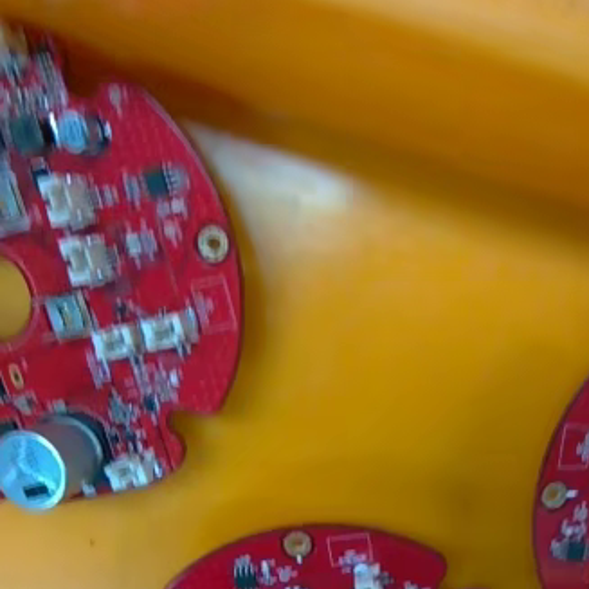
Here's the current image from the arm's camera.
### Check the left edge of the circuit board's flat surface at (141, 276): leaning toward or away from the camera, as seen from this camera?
away

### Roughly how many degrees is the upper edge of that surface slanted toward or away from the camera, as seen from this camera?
2° toward

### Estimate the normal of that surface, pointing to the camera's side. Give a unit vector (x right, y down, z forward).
x=-0.18, y=0.04, z=-0.98

